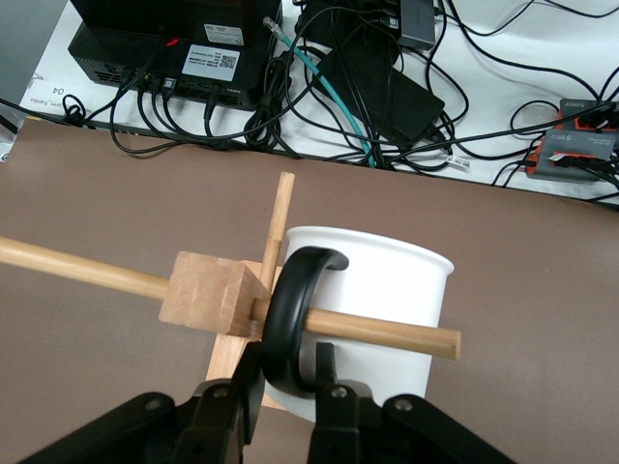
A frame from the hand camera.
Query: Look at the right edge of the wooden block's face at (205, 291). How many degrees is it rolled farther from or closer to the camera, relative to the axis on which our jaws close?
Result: 0 degrees.
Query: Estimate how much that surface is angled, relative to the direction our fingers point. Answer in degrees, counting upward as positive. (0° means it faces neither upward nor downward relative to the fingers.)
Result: 18
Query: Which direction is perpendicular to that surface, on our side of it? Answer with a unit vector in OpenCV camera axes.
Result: (-0.01, -0.24, -0.97)
